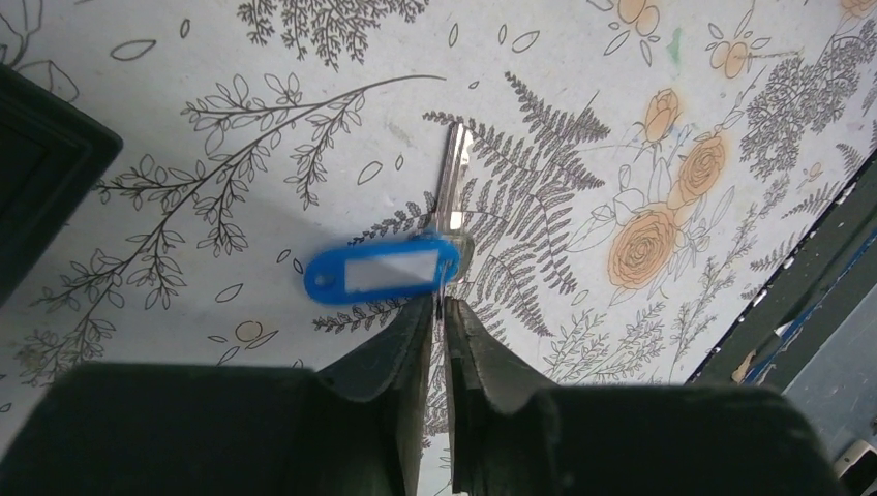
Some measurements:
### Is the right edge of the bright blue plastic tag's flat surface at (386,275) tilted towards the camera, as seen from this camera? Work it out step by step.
Normal (right, down, forward): (0.37, 0.43, -0.82)
Result: No.

